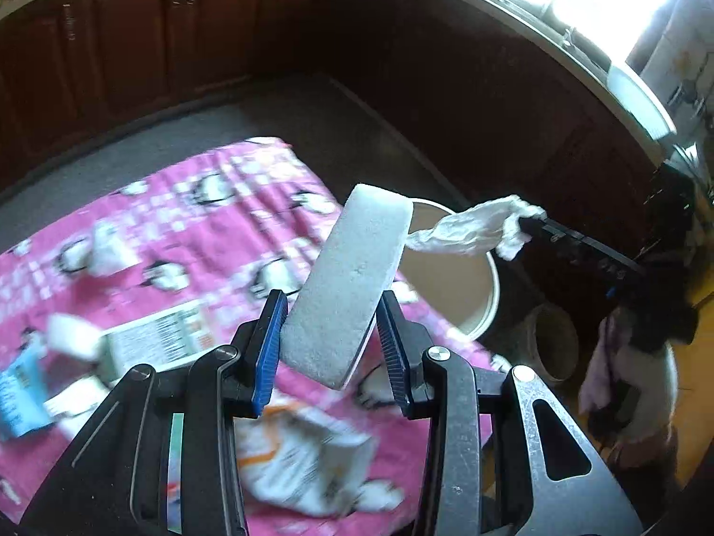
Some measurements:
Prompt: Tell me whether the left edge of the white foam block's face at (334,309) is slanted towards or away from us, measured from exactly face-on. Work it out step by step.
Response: Normal (right, down, forward): (-0.14, -0.52, -0.84)
Result: Away

